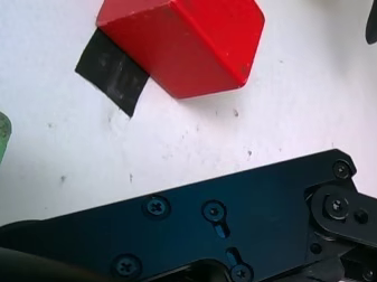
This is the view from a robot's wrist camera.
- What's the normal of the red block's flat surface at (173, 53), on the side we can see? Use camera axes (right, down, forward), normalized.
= x=-0.31, y=0.84, z=-0.44
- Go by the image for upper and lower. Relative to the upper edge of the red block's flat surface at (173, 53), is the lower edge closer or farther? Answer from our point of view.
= farther
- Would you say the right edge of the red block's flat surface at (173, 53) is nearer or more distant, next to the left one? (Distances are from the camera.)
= nearer
